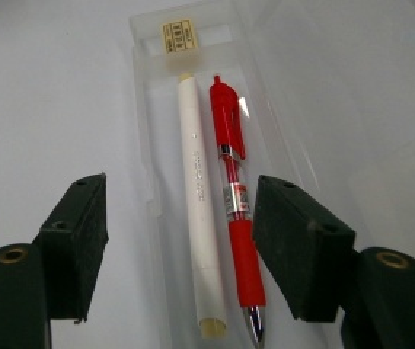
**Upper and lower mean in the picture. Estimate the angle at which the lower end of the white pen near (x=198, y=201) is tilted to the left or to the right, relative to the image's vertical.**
To the right by 6°

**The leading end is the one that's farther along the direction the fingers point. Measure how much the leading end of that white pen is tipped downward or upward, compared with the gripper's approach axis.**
Upward by 46°

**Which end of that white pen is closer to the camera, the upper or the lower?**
The lower end

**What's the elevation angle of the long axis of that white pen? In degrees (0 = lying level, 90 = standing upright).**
0°

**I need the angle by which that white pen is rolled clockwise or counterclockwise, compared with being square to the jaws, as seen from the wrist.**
Counterclockwise by 3°

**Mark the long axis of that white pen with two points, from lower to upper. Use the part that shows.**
(x=213, y=338) and (x=184, y=73)

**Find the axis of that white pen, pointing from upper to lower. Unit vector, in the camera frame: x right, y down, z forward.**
[0.11, 0.90, -0.43]

